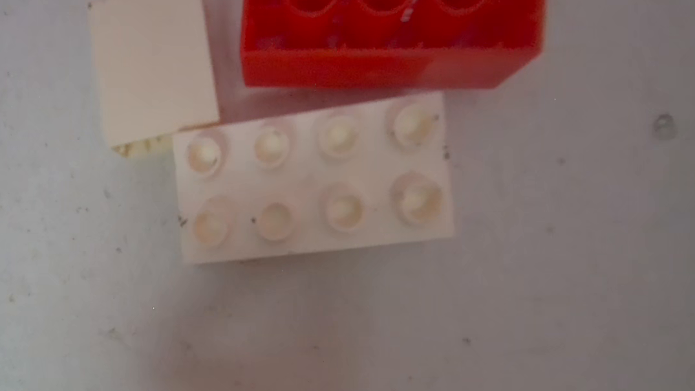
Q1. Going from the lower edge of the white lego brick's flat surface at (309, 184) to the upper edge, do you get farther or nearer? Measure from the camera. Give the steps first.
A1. Normal (right, down, forward): (0.15, -0.12, -0.98)
Result: farther

